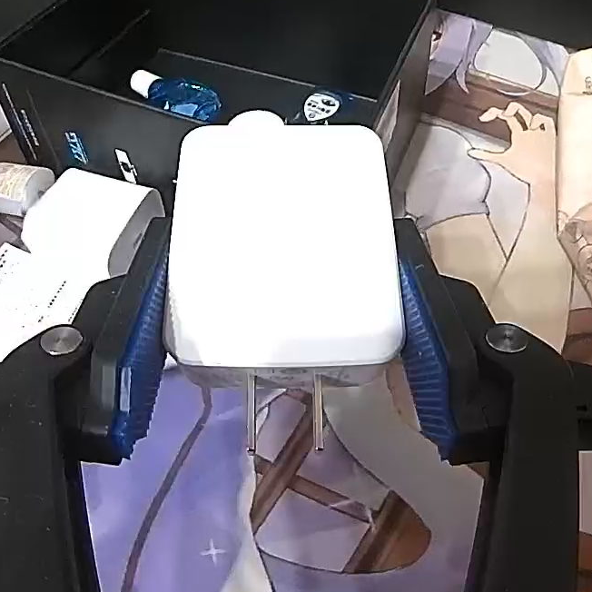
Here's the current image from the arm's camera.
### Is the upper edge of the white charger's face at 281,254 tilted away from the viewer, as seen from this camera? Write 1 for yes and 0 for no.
1

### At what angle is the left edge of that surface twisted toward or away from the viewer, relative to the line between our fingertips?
2° away

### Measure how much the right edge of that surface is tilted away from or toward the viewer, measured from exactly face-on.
2° toward

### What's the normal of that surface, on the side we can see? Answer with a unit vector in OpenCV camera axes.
(-0.01, -0.32, -0.95)

